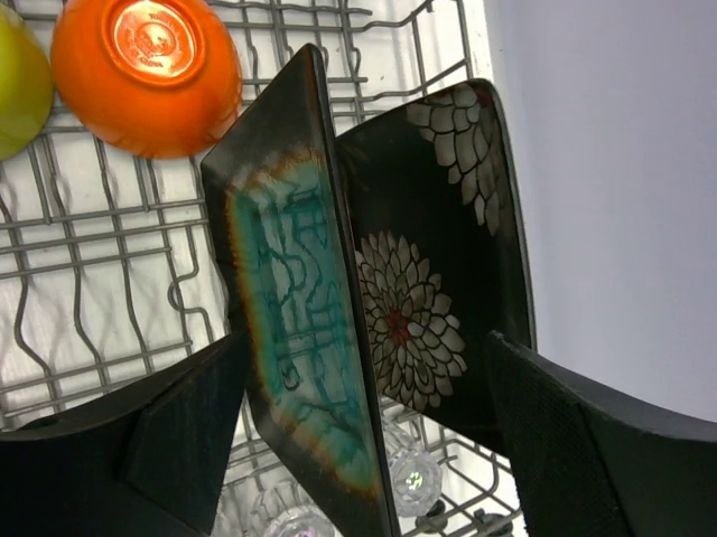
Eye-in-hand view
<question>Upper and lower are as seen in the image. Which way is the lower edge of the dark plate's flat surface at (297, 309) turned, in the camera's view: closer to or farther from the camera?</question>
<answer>farther</answer>
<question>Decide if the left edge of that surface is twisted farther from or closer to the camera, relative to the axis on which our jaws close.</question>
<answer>farther</answer>
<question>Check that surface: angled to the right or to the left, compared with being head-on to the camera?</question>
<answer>left</answer>
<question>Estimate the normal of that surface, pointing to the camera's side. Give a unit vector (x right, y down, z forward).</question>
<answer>(-0.85, 0.22, -0.49)</answer>
